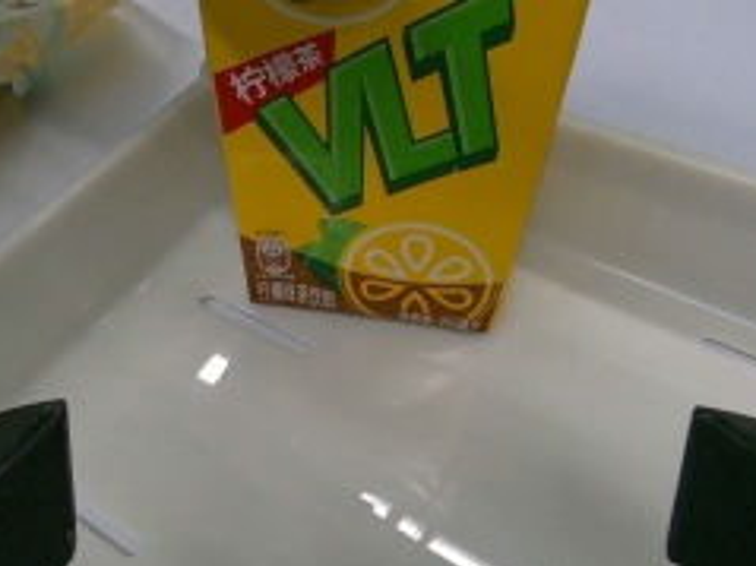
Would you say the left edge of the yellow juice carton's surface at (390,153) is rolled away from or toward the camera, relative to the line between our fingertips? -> away from the camera
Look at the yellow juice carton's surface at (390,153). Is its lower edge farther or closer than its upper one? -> farther
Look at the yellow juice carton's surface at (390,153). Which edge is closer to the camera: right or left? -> the right edge
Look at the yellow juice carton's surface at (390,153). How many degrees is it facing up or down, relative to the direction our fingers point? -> down by 35 deg
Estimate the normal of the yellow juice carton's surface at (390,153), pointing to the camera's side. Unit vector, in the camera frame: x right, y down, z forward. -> (-0.14, 0.69, -0.71)
